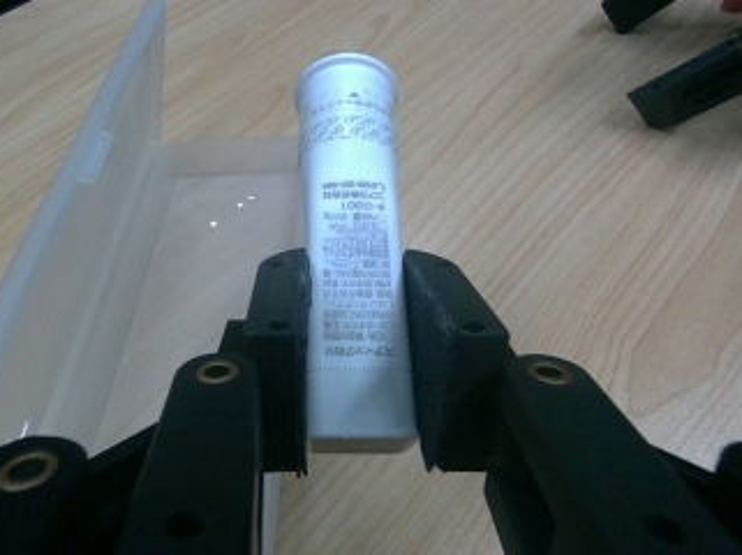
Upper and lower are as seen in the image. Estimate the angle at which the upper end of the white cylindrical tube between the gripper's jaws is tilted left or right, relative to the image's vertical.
left by 4 degrees
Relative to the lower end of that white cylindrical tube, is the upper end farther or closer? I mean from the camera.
farther
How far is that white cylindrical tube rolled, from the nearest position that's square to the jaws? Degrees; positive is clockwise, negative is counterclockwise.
-2
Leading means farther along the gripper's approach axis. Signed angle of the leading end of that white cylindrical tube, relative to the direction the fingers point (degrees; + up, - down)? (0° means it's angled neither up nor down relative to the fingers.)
51
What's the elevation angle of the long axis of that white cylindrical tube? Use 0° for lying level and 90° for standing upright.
14 degrees
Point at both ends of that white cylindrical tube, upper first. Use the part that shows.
<340, 53> and <366, 450>
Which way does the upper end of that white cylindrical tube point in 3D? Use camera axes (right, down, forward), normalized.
[-0.07, -0.93, 0.36]
